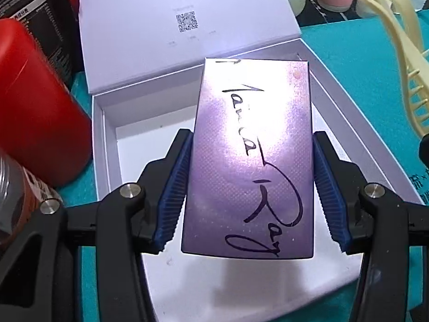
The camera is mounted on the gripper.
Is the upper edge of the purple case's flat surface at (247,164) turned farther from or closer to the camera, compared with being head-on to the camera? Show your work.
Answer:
Normal (right, down, forward): x=-0.10, y=-0.23, z=-0.97
Result: Farther.
